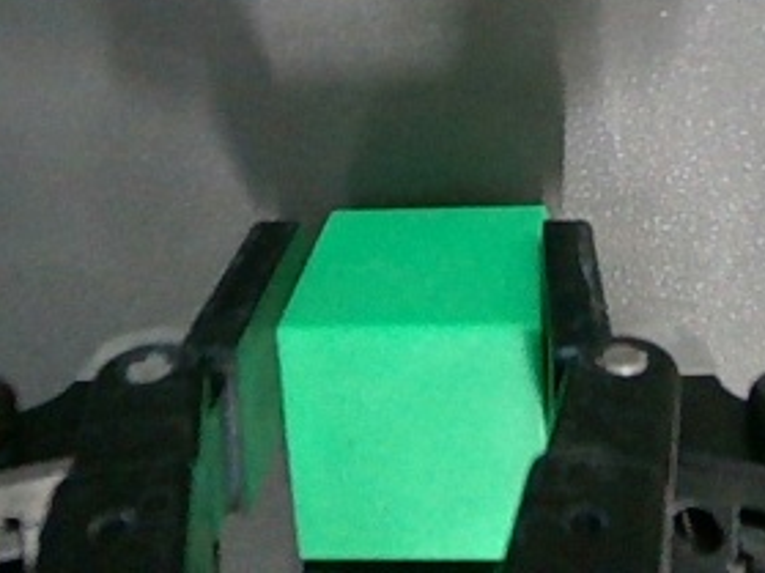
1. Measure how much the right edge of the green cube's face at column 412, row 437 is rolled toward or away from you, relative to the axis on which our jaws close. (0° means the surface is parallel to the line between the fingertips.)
Toward me by 2 deg.
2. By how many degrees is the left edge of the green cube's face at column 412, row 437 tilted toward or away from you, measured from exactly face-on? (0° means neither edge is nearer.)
Away from me by 7 deg.
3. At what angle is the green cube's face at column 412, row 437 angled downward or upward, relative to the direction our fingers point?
Downward by 5 deg.
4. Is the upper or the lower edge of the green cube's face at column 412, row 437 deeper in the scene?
The lower edge.
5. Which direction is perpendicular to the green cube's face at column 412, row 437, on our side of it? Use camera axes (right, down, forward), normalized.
(-0.13, 0.47, -0.87)
